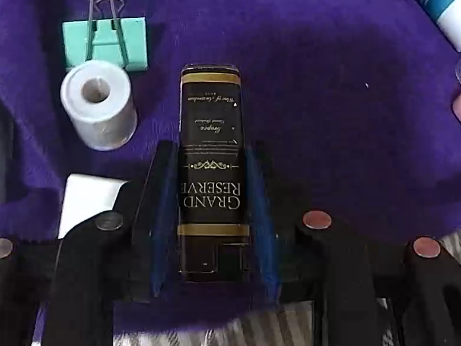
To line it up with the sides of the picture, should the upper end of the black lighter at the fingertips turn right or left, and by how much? turn it 2 deg right
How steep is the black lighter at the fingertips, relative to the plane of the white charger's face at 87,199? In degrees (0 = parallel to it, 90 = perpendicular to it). 4 deg
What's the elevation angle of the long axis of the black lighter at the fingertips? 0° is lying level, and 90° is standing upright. 3 deg
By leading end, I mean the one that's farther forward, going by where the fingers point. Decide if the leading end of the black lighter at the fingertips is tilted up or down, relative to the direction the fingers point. up
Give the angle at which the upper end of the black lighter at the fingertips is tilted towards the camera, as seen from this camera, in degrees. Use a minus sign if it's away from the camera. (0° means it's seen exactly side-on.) -13
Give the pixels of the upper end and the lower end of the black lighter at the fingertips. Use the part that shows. 207,64 and 216,282
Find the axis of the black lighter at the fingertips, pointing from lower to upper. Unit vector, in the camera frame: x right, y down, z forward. [-0.06, -0.98, 0.20]
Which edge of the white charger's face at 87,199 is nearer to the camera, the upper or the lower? the lower edge
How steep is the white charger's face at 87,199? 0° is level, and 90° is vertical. 1 deg
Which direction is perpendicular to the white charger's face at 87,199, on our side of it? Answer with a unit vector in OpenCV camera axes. [0.13, -0.27, -0.95]
